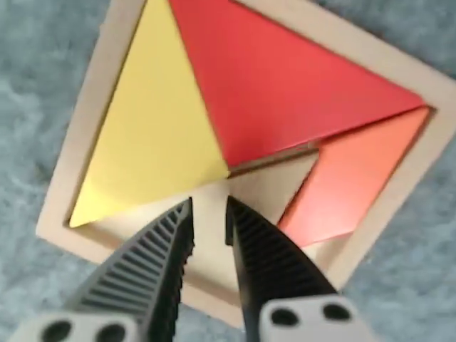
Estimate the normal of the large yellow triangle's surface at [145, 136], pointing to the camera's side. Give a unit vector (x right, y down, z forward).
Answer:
(-0.07, 0.36, -0.93)
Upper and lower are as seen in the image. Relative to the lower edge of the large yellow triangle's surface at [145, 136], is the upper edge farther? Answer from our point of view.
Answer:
No.
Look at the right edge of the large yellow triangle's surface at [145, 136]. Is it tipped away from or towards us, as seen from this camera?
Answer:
Towards us.
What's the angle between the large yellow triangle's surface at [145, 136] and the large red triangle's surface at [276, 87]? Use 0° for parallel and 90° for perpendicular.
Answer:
1 degree.
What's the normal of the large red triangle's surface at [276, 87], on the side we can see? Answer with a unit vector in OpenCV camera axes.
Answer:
(-0.07, 0.35, -0.94)
